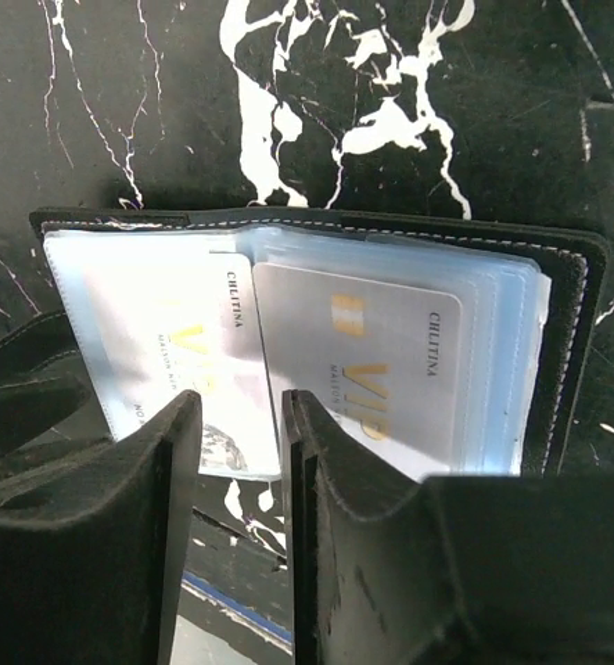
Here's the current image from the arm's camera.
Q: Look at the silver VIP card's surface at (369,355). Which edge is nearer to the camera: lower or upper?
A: Upper.
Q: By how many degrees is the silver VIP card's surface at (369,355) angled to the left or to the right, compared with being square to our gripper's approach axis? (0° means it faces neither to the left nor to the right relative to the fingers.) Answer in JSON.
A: {"direction": "left", "degrees": 34}
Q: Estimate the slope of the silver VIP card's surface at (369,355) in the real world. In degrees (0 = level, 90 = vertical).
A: 5 degrees.
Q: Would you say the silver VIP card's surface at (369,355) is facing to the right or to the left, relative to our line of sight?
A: Left.
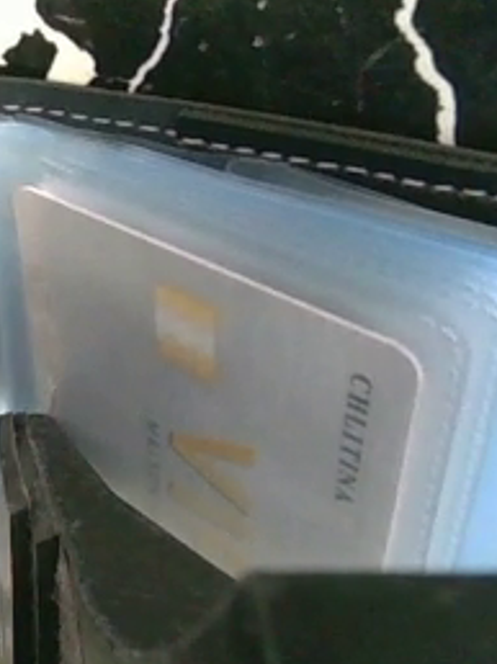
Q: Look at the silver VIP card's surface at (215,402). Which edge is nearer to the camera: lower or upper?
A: Upper.
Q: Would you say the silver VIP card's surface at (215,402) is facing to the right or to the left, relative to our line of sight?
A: Left.
